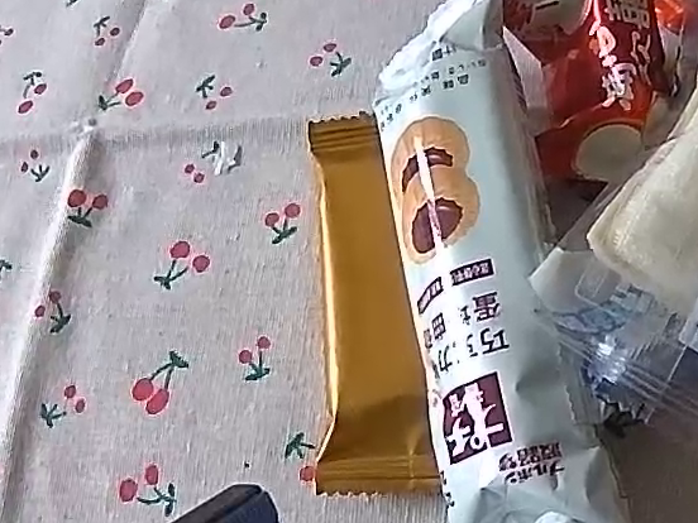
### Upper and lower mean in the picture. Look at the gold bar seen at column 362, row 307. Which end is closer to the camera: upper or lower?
Lower

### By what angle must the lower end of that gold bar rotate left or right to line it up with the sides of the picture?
Turn it left by 7 degrees

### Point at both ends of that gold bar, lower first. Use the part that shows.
column 388, row 498 and column 343, row 115

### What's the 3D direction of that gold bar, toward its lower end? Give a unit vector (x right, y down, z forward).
(0.09, 0.85, -0.52)

